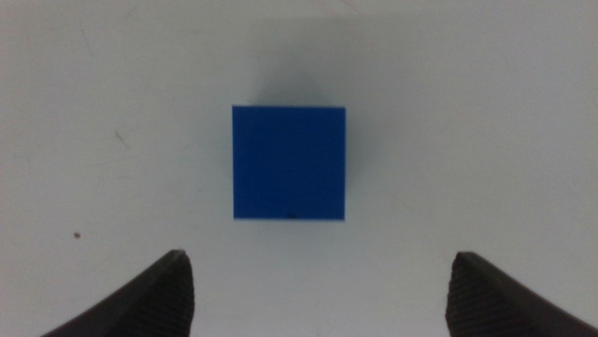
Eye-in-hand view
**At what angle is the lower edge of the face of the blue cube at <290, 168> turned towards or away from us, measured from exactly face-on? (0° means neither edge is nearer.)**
away by 3°

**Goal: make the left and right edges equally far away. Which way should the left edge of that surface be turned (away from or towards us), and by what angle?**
turn it towards us by 1°

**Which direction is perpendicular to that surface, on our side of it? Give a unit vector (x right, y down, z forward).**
[0.00, 0.05, -1.00]

